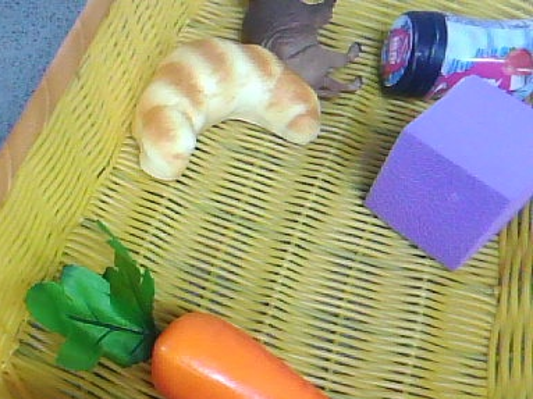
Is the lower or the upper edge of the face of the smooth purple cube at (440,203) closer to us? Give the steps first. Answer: Normal (right, down, forward): x=-0.62, y=0.49, z=-0.61
Result: The upper edge
